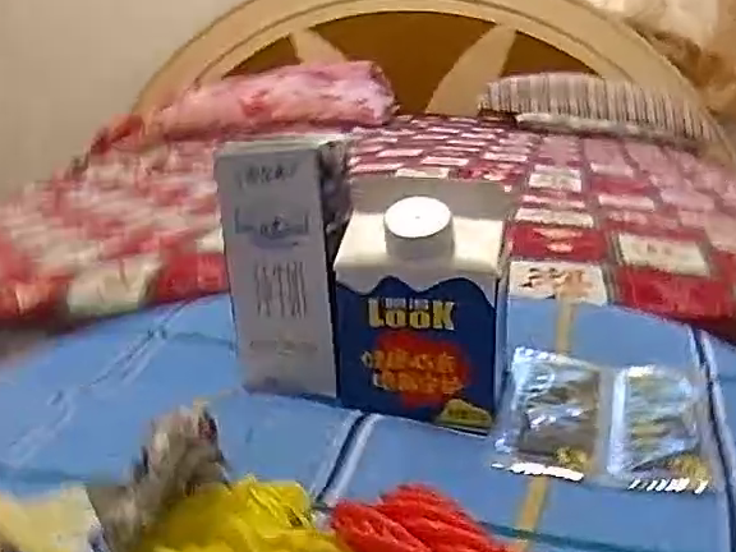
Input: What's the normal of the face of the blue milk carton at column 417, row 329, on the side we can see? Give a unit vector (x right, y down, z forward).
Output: (-0.24, 0.25, -0.94)
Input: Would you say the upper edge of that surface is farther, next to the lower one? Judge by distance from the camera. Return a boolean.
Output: False
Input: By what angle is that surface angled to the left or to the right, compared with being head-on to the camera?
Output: Left by 11°
